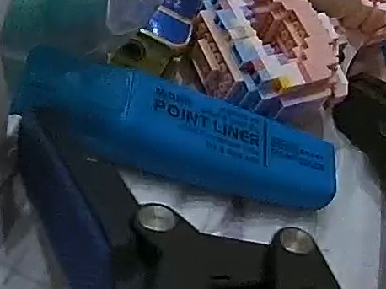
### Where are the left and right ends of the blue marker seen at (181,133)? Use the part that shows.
(23,69) and (334,192)

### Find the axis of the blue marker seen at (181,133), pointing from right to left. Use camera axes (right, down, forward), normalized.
(-0.85, -0.34, -0.41)

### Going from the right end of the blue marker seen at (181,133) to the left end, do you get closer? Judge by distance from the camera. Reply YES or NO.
YES

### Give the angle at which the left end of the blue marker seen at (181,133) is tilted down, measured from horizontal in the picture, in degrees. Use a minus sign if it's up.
-22

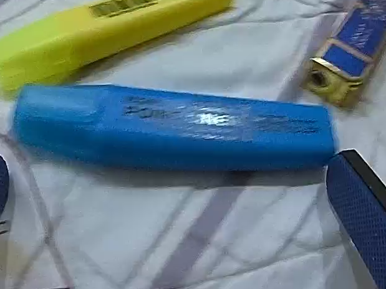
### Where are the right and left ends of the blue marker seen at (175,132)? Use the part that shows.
(336,137) and (14,115)

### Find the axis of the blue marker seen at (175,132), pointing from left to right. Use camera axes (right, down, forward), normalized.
(1.00, 0.06, 0.07)

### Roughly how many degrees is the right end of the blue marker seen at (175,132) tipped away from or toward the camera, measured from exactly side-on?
2° away from the camera.

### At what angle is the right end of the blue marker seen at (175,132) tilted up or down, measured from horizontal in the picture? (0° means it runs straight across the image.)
4° down.

